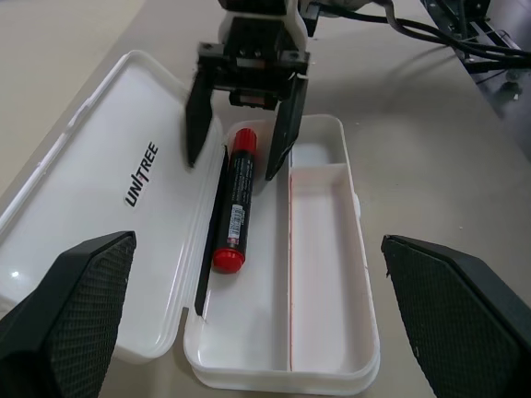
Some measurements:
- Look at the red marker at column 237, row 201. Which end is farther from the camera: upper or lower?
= The upper end
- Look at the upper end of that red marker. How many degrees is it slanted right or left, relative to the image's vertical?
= 8° right
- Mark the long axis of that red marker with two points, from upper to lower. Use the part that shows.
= column 247, row 128 and column 227, row 272
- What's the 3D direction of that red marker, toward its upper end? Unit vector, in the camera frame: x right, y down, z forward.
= (0.05, -0.73, 0.68)
